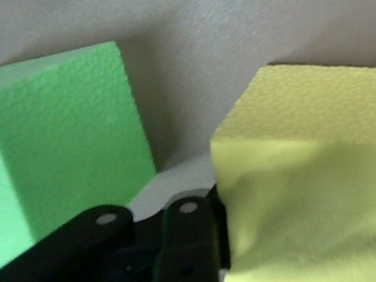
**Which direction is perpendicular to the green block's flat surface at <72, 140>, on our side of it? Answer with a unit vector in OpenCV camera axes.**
[0.87, -0.09, -0.49]

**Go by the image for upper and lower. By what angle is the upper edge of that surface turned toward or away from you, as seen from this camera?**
Away from me by 6 deg.

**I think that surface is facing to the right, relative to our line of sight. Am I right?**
Yes.

